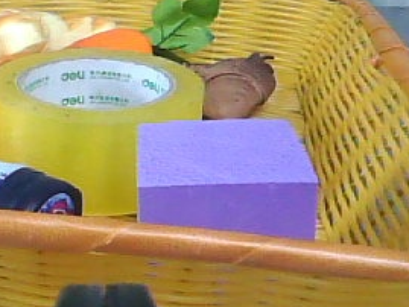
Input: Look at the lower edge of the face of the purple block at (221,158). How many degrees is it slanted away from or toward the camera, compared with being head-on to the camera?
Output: 63° toward
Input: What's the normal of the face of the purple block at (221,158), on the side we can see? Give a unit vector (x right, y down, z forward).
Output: (0.01, -0.89, -0.45)
